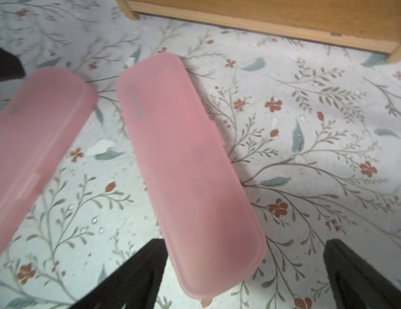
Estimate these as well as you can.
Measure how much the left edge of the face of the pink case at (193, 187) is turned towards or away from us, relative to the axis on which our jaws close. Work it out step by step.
Normal (right, down, forward): x=-0.31, y=-0.25, z=-0.92
Line between the fingertips: x=0.97, y=0.01, z=-0.25
Result: 4° away.
